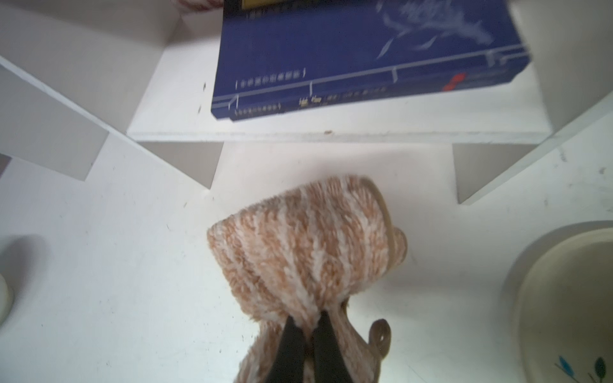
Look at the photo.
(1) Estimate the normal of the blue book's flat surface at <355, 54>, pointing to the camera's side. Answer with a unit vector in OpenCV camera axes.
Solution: [-0.19, -0.31, -0.93]
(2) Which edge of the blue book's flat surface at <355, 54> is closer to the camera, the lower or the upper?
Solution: lower
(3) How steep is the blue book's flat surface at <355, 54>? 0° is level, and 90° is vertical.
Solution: 2°
